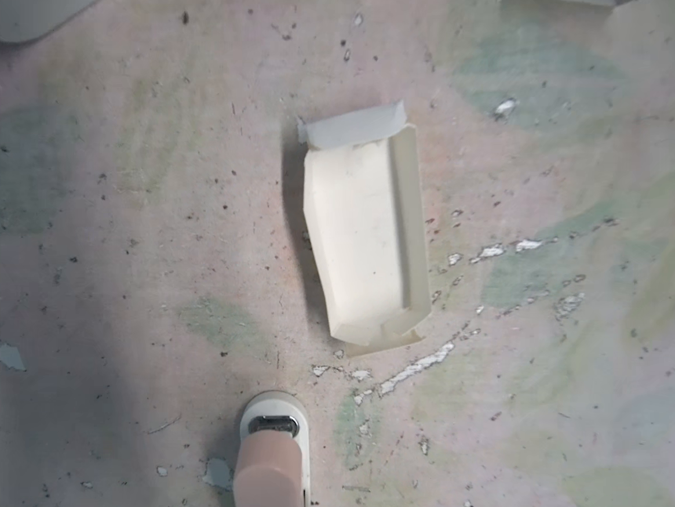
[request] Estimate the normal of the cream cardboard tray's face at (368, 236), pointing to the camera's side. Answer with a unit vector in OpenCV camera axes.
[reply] (0.07, 0.11, -0.99)
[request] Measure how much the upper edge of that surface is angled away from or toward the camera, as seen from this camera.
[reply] toward by 5 deg
